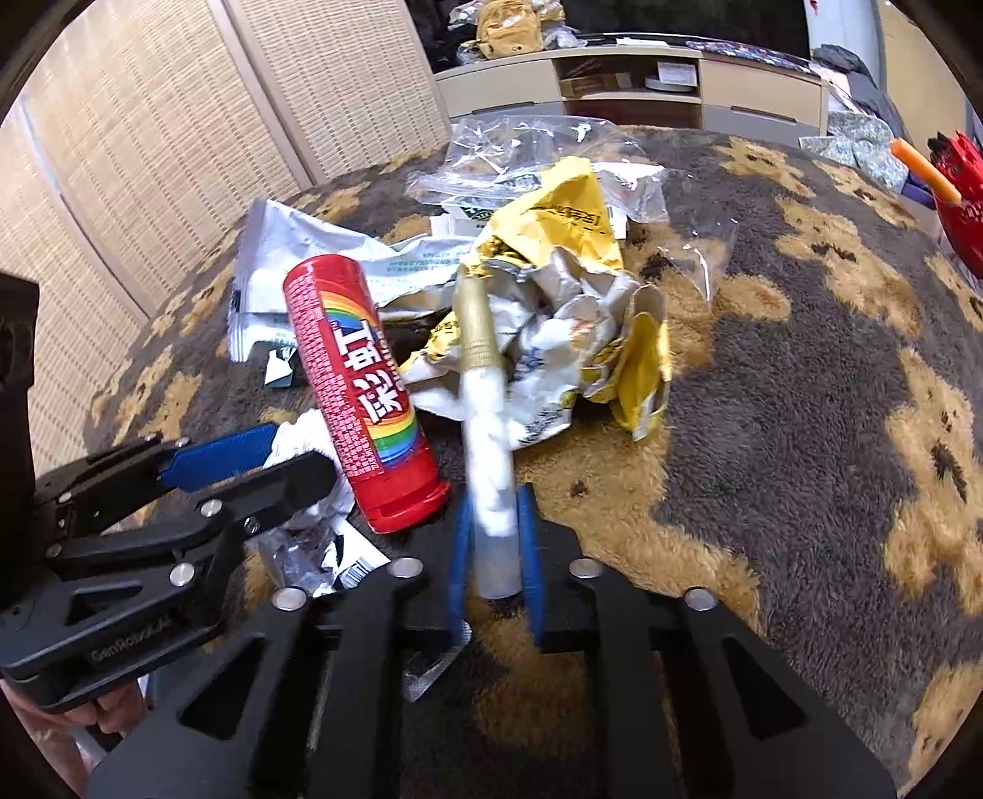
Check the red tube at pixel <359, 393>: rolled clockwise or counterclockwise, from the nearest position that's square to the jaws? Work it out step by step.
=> Ends: upper <313, 256>; lower <416, 526>
Axis, lower to upper (right, down, forward): [-0.37, -0.93, -0.06]
Fingers: [-0.01, -0.24, 0.97]
Result: counterclockwise
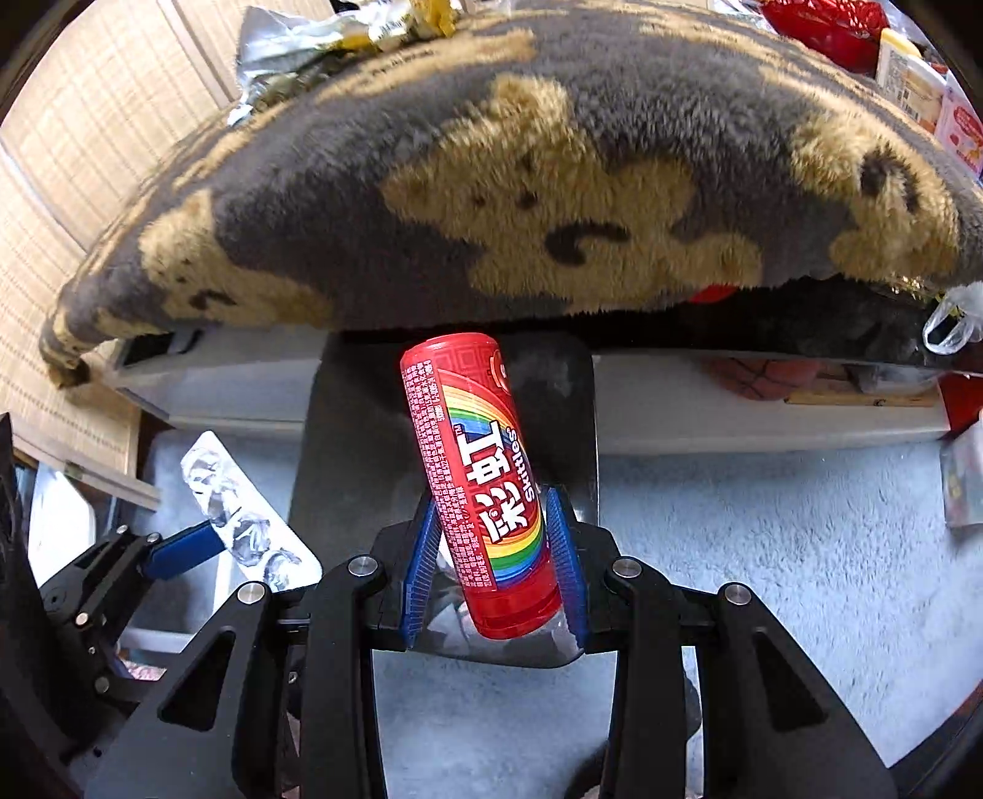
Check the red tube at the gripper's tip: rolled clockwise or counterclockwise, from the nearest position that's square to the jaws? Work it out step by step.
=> Ends: upper <444, 335>; lower <525, 634>
Axis, lower to upper (right, down, forward): [-0.25, -0.97, 0.03]
Fingers: [-0.01, -0.24, 0.97]
Result: counterclockwise
